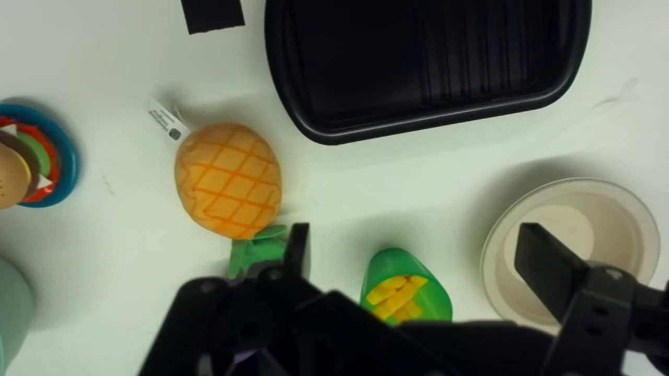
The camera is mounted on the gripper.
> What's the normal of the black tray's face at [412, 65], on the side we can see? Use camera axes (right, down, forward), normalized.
(-0.01, 0.28, -0.96)
